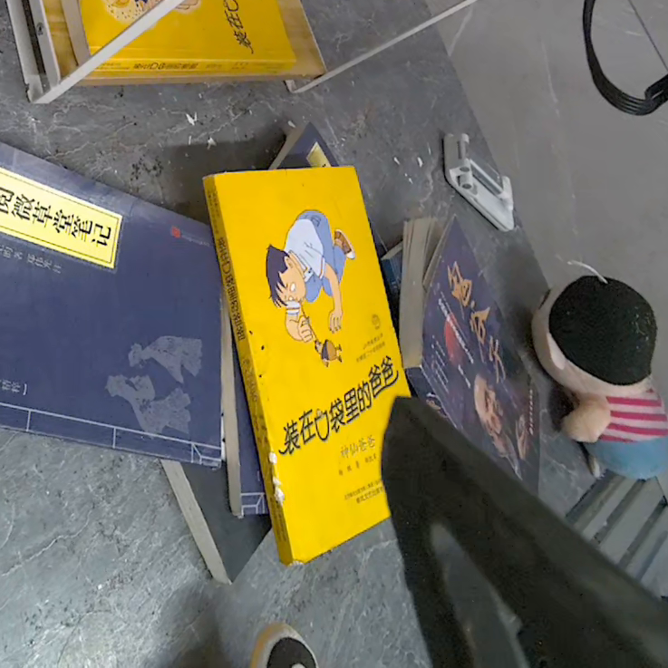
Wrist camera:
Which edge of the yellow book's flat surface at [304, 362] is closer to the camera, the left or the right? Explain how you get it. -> Normal (right, down, forward): (0.78, -0.09, -0.62)
Result: the left edge
